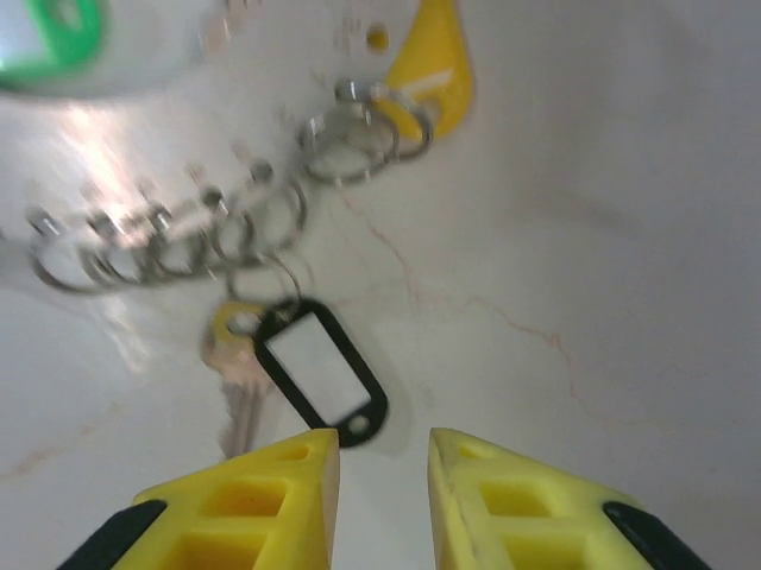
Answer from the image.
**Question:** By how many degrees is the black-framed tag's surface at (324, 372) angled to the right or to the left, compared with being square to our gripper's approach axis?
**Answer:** 10° to the right

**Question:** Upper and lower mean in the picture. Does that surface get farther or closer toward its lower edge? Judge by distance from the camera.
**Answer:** farther

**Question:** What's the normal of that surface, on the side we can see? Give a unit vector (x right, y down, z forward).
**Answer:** [0.17, 0.31, -0.94]

